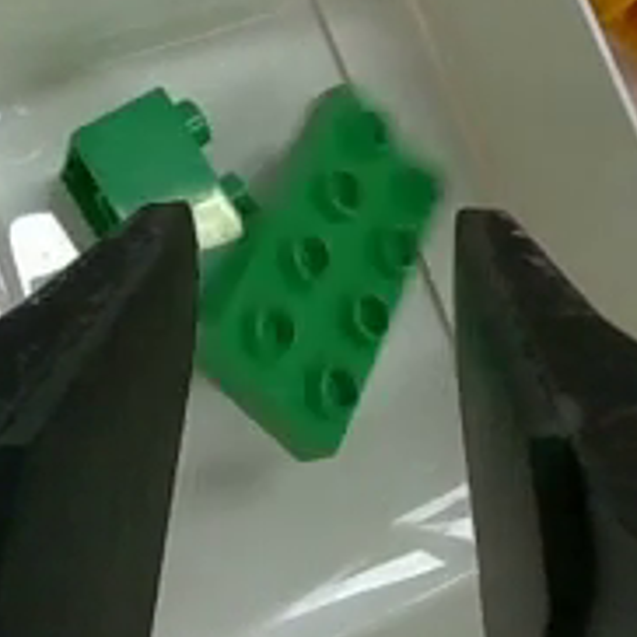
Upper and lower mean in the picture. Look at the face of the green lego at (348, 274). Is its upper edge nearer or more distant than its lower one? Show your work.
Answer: Normal (right, down, forward): [0.50, -0.11, -0.86]
Result: more distant
